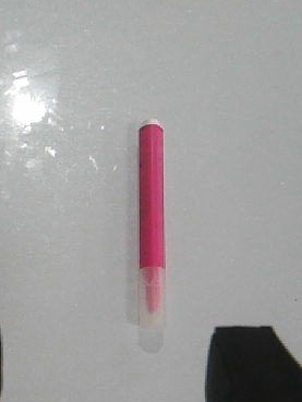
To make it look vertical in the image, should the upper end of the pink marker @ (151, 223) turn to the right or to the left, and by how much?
0°

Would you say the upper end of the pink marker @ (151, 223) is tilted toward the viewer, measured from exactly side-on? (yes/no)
No

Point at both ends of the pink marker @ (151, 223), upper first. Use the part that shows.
(151, 119) and (152, 327)

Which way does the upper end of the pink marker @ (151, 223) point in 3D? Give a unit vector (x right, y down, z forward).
(-0.01, -0.96, 0.27)

